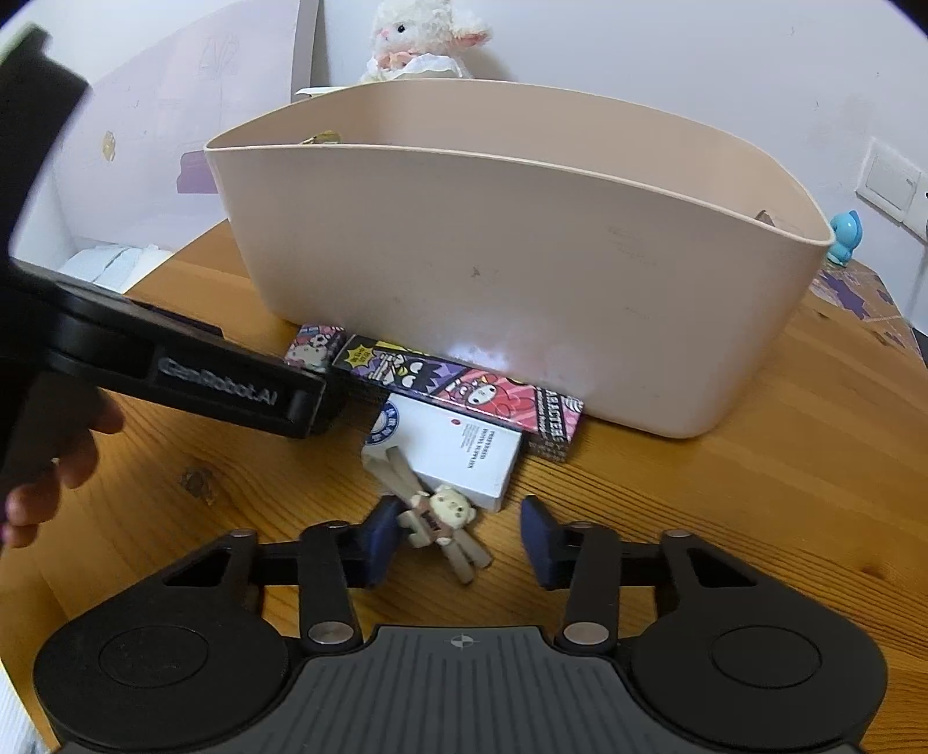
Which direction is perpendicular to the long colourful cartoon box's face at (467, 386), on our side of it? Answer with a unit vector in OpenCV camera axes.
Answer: [0.00, -0.66, -0.75]
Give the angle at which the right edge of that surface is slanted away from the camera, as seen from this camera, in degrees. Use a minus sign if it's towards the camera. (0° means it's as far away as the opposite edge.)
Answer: 0
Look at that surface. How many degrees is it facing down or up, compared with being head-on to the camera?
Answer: 40° up
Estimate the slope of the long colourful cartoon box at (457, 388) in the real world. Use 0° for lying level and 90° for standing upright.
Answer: 1°
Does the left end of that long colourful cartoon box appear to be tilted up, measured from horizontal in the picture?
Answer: Yes
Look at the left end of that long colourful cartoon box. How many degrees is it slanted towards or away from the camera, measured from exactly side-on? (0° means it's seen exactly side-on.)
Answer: 16° away
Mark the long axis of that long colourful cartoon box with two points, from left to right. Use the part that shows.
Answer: (337, 348) and (576, 428)
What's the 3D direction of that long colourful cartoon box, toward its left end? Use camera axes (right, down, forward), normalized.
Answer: [-0.92, -0.30, 0.25]
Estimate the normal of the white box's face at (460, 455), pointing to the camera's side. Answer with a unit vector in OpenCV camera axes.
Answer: [-0.09, -0.69, -0.72]
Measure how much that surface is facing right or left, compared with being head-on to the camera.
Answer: 6° left
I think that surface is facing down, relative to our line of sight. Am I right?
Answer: No
